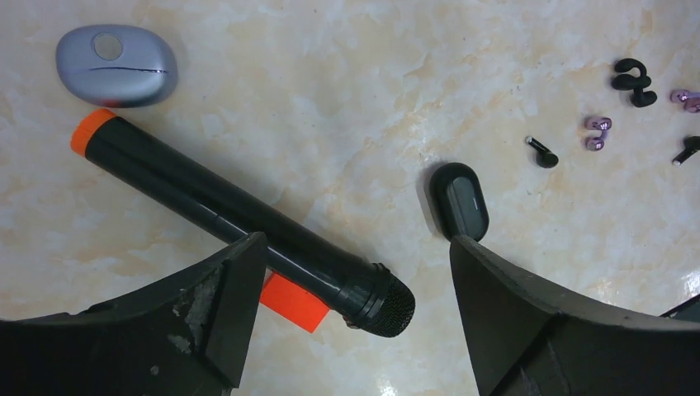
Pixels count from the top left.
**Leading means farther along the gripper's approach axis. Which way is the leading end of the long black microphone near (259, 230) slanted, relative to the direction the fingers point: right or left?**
left

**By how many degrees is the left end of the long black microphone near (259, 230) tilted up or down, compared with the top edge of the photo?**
up by 31 deg

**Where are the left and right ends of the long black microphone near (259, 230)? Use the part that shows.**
(81, 122) and (409, 321)

